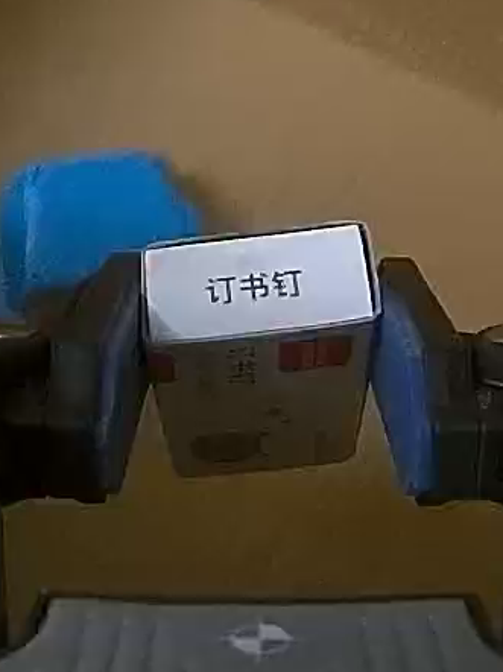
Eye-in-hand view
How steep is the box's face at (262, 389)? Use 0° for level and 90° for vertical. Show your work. Normal (right, down, forward): x=0.09, y=0.79, z=-0.61
Up: x=0.14, y=-0.41, z=-0.90
Result: 77°
